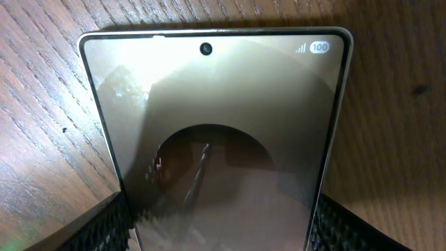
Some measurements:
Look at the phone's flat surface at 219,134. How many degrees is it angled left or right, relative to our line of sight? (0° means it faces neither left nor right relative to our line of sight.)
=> 5 degrees left.
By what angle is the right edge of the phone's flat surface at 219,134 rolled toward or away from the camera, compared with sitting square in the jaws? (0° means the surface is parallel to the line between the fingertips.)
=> 3 degrees toward the camera.
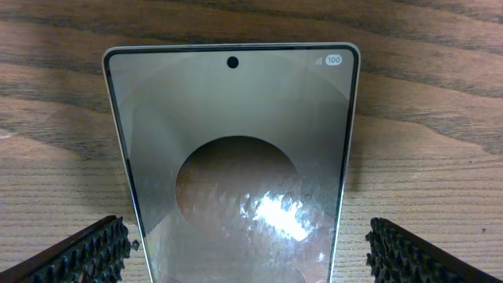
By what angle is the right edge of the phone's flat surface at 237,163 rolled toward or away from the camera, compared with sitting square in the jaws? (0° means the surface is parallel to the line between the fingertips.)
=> 4 degrees away from the camera.
